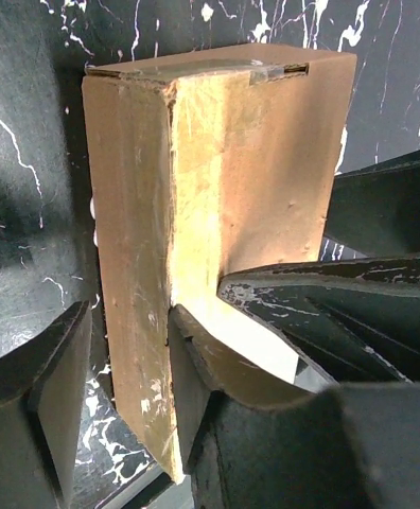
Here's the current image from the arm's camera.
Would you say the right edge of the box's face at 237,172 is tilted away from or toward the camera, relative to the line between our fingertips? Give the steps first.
Normal (right, down, forward): [0.69, 0.41, -0.60]
Line between the fingertips: [0.98, 0.01, 0.19]
Result: Away
